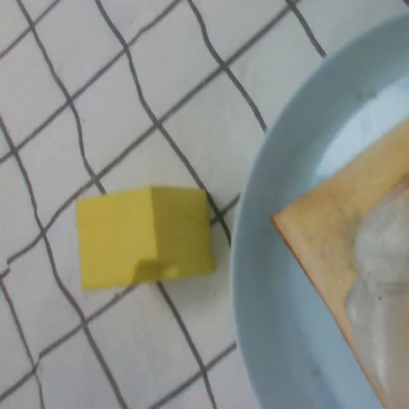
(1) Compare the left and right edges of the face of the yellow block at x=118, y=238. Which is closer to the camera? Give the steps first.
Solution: Normal (right, down, forward): x=-0.55, y=-0.08, z=-0.83
Result: Right
